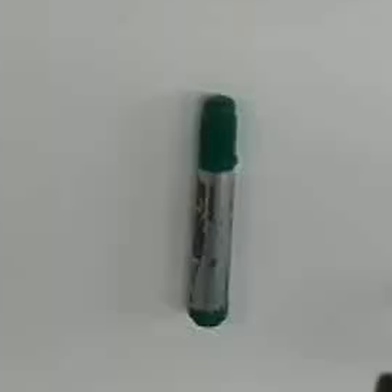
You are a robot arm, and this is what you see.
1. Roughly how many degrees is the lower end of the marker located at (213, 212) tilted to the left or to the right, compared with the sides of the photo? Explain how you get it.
Ends: lower (204, 326); upper (221, 95)
Result: 4° to the left
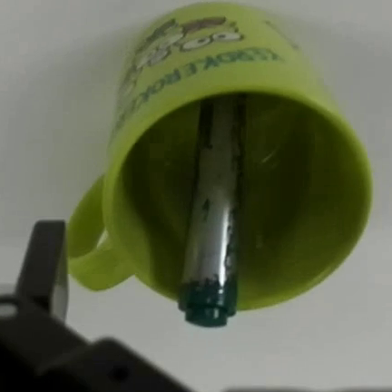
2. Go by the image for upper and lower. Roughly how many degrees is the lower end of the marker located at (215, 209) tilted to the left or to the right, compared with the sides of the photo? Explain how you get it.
Ends: lower (204, 326); upper (225, 93)
Result: 5° to the left
